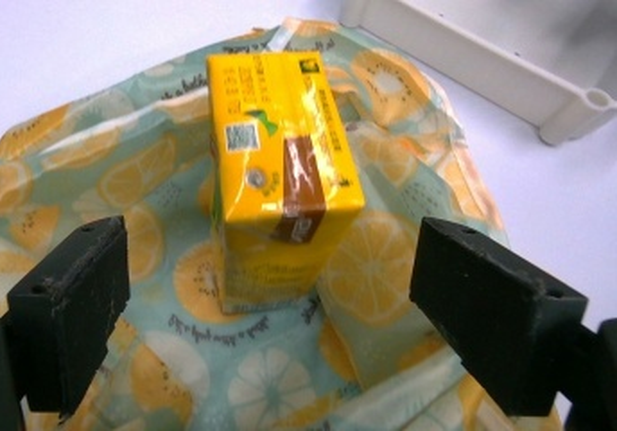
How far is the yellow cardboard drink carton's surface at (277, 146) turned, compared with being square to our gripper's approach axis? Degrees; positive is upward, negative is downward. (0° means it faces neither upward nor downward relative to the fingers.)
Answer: 42
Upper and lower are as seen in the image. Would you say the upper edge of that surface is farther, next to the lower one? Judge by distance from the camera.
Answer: Yep.
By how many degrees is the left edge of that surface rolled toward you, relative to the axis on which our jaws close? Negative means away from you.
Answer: 3
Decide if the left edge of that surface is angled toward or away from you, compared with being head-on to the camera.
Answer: Toward me.
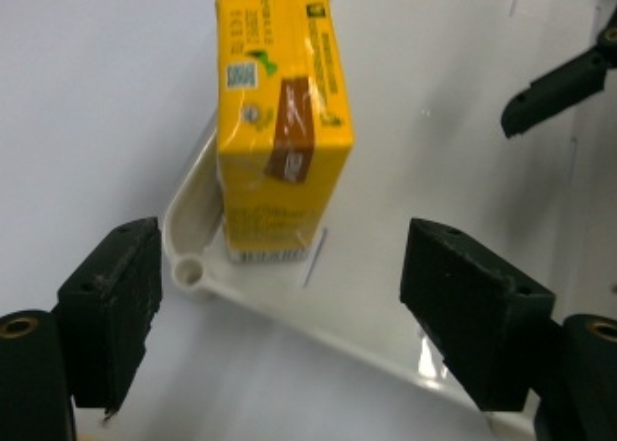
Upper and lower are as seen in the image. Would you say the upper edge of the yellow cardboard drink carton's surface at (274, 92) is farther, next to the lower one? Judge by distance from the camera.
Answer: Yep.
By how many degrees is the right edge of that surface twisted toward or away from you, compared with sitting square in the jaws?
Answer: 0°.
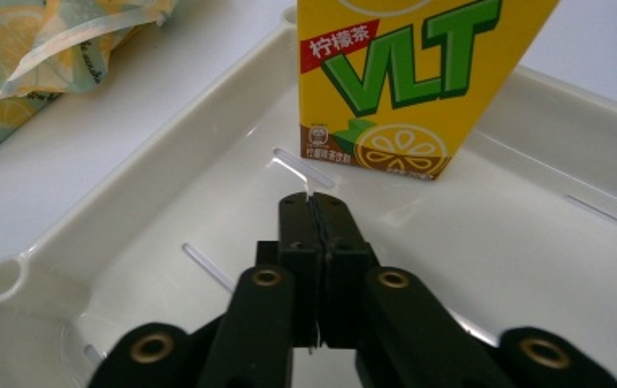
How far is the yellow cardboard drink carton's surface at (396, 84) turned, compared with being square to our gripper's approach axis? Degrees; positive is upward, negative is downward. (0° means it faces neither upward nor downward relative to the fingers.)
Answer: -43
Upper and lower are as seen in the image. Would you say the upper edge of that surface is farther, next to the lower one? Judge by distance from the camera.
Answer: Nope.
